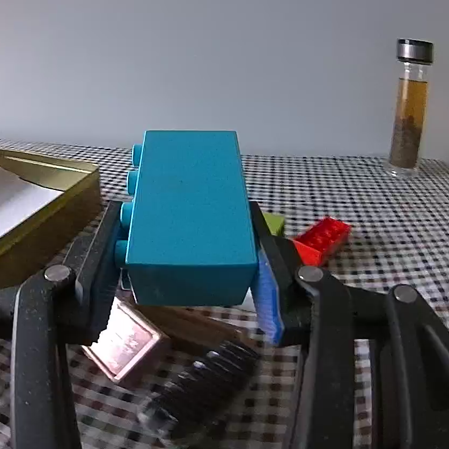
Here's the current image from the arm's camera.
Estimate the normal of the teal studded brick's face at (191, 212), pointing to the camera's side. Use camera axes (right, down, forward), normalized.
(0.10, -0.58, -0.81)
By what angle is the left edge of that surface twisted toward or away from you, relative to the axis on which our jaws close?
0 degrees
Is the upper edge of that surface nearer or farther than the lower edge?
farther
